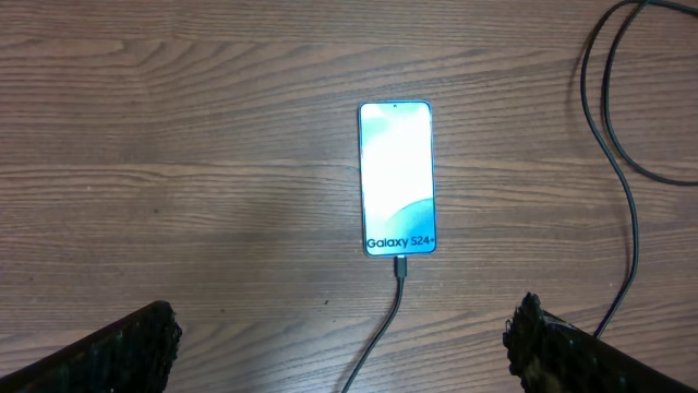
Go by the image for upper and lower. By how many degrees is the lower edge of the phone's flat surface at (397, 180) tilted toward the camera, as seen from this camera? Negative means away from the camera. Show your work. Normal (right, down, forward): [0.06, 0.00, -1.00]
Result: 2
